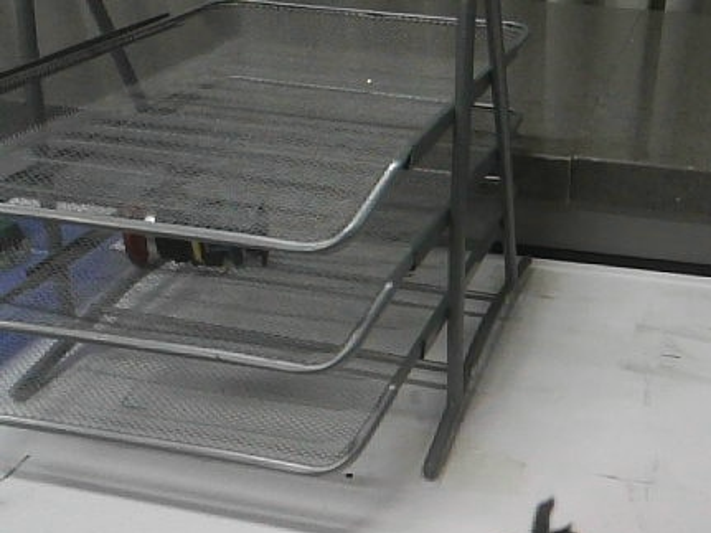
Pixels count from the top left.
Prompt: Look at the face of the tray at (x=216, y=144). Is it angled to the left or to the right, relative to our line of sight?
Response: left

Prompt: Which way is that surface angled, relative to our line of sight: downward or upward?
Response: up

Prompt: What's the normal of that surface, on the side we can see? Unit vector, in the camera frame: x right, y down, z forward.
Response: x=-0.08, y=-0.88, z=-0.46

